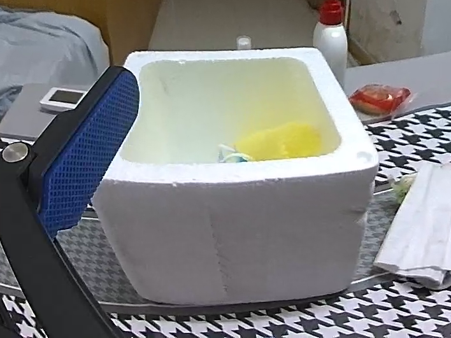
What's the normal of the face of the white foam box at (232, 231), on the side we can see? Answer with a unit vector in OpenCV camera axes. (0.03, 0.68, -0.73)
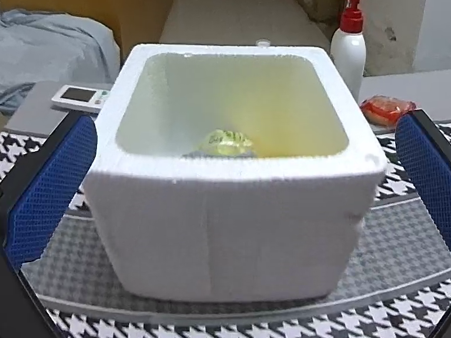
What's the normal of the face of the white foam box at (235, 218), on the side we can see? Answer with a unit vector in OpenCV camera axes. (0.02, 0.68, -0.73)
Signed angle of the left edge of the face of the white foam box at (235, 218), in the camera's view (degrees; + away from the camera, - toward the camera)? -4
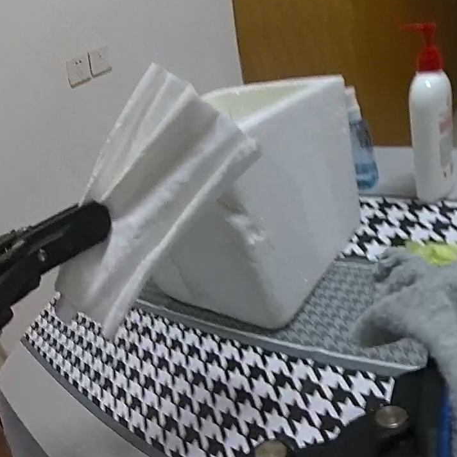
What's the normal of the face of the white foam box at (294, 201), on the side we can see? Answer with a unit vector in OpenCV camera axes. (0.71, 0.09, -0.70)
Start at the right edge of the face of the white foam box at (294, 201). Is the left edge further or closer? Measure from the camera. Closer.
